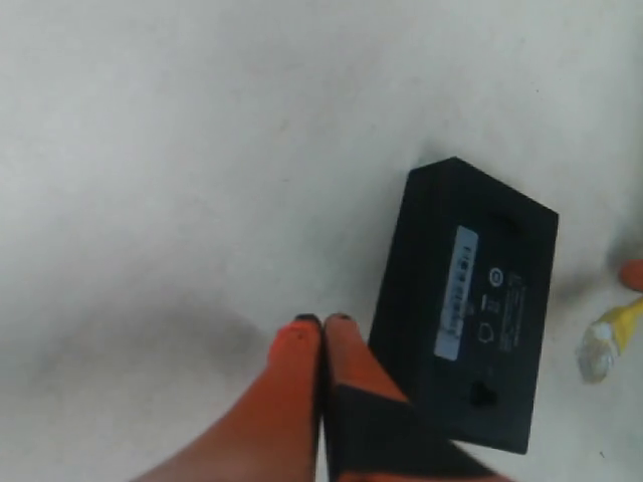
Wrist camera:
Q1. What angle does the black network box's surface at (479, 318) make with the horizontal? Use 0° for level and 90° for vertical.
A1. 1°

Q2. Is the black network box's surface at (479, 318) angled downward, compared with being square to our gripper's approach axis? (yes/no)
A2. no

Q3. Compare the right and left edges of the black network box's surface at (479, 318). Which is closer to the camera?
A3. the left edge

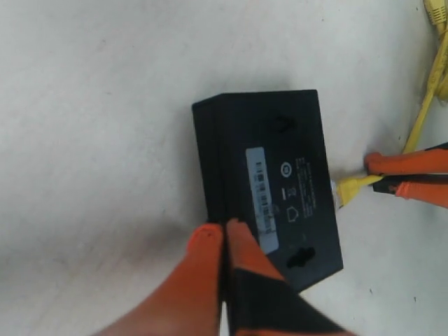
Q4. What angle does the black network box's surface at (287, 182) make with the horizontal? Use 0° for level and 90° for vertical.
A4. 2°

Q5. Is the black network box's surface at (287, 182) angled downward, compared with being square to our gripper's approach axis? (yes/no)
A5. no

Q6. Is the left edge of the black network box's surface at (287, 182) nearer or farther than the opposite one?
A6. nearer

